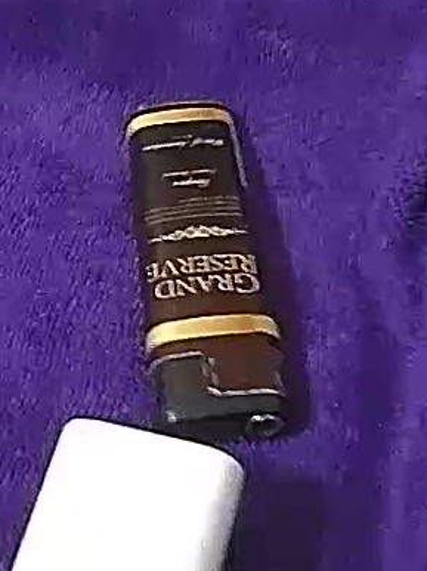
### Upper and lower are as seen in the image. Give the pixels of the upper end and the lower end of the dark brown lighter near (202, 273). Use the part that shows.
(180, 103) and (222, 443)

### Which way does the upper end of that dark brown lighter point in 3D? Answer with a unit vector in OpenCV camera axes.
[-0.10, -0.78, 0.62]

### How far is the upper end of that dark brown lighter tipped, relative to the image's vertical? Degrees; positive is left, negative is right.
7

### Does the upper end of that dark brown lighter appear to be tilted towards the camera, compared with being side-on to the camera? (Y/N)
N

